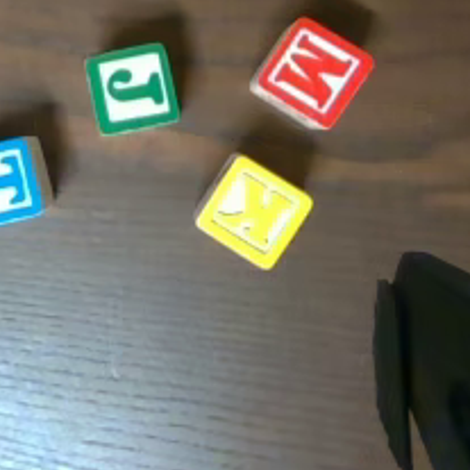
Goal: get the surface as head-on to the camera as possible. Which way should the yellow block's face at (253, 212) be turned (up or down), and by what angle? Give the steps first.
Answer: Normal (right, down, forward): x=0.04, y=0.13, z=-0.99
Result: Turn it 6 degrees up.
